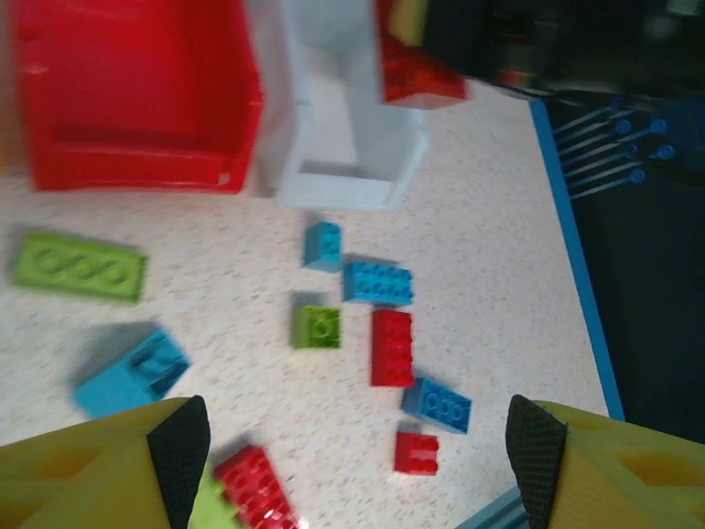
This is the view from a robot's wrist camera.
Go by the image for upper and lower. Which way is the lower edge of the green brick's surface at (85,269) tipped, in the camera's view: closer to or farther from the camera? Closer
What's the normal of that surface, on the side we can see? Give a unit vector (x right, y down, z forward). (0.59, -0.17, -0.79)
